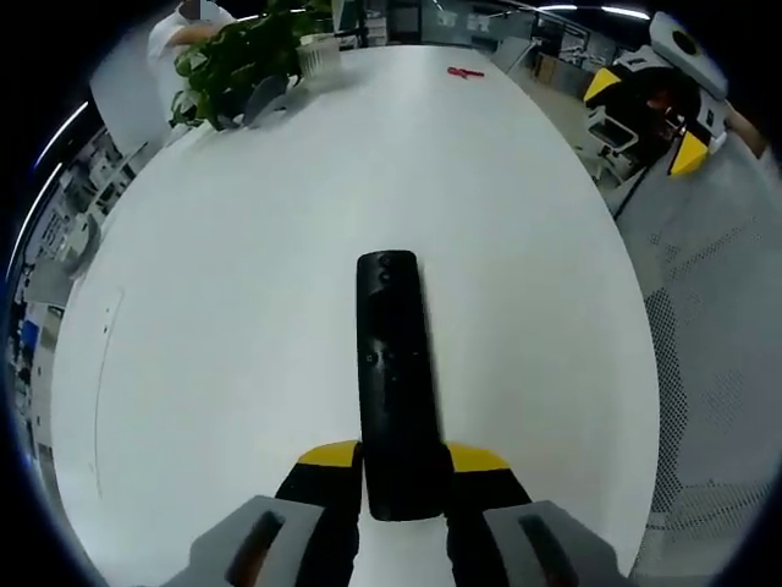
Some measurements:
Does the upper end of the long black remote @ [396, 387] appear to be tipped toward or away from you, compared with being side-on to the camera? Away.
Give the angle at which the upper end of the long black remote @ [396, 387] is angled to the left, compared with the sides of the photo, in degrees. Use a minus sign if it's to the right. 4
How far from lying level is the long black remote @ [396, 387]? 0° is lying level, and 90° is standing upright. 2 deg.
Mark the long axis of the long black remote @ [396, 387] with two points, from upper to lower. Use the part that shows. [387, 251] and [408, 520]
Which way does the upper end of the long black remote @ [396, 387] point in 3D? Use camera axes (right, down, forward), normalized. x=-0.06, y=-0.86, z=0.51
